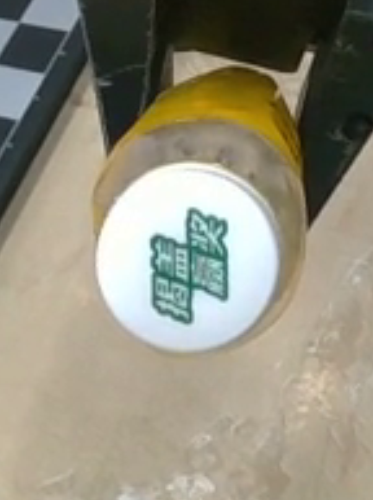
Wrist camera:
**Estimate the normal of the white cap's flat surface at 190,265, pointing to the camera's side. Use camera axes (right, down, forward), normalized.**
x=-0.15, y=0.07, z=-0.99

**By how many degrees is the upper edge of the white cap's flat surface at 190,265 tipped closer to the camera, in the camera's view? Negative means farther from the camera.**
5

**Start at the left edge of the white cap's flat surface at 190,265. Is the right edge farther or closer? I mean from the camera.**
Closer

